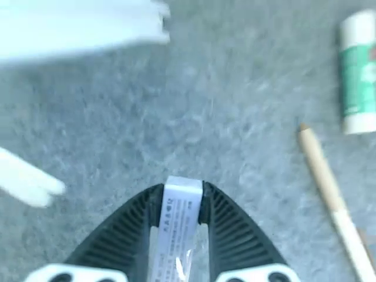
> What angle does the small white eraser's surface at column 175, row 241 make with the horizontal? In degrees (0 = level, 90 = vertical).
13 degrees
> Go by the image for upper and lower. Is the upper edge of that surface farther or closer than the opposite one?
Closer
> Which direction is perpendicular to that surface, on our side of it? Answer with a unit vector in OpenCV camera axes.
(0.00, 0.18, -0.98)
